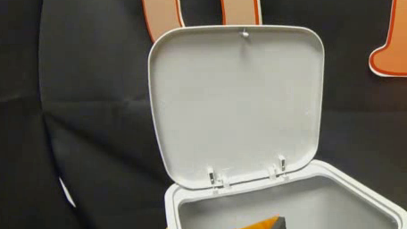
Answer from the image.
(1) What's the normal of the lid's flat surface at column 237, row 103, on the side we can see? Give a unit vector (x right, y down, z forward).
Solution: (0.18, 0.37, -0.91)
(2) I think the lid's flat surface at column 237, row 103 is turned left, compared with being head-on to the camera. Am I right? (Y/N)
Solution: N
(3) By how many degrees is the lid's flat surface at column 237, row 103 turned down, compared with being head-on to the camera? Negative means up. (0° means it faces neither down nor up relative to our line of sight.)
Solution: 20
